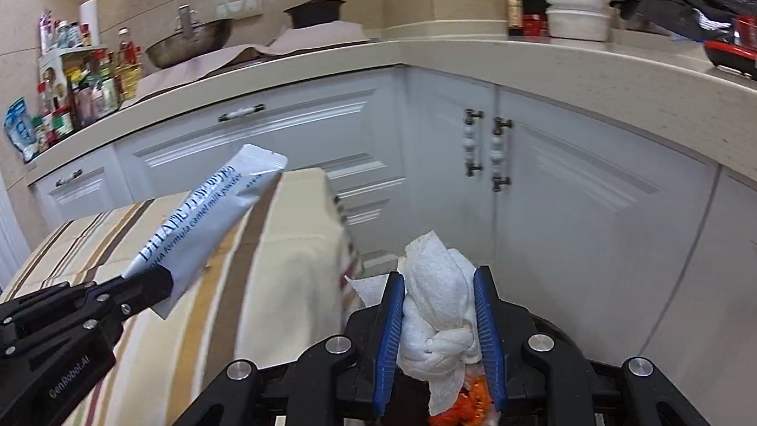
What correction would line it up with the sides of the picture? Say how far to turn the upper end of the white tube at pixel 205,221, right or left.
Turn it left by 39°.
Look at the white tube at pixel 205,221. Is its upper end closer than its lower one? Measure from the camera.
No.
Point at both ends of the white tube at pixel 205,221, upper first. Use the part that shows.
274,144 and 146,303
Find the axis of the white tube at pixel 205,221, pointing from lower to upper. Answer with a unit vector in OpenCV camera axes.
x=0.38, y=-0.70, z=0.61
